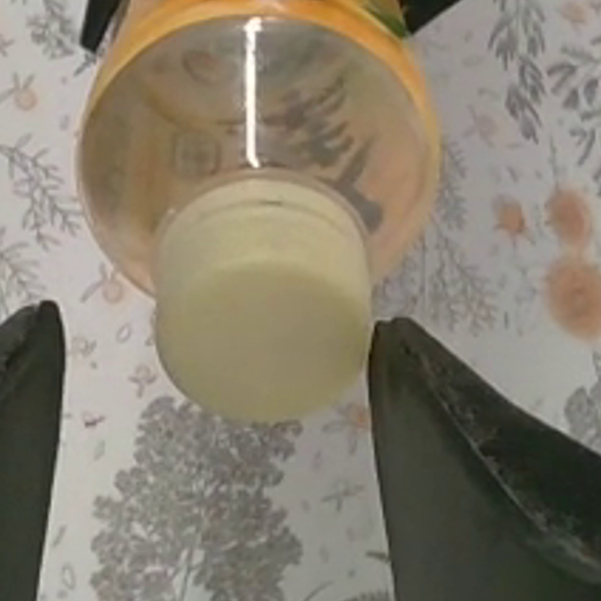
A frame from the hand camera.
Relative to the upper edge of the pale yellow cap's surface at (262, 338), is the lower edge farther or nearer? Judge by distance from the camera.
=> Farther
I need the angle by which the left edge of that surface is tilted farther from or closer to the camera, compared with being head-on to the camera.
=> 2° closer to the camera
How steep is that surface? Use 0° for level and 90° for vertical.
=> 50°
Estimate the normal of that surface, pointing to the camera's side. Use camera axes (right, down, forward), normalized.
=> (0.06, 0.54, -0.84)
